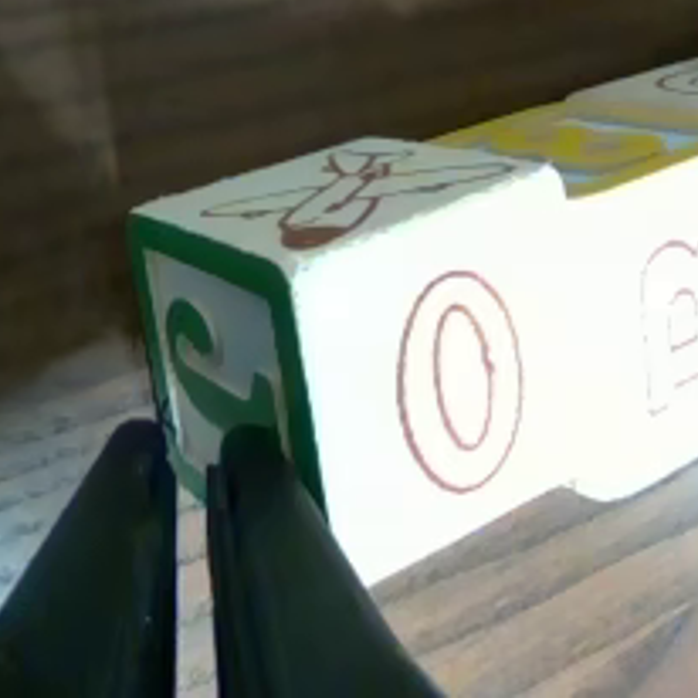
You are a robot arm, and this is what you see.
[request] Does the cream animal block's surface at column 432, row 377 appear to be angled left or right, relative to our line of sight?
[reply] right
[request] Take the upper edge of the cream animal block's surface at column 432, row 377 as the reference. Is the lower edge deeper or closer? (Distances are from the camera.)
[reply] deeper
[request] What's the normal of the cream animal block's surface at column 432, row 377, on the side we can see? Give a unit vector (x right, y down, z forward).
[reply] [0.58, 0.25, -0.78]
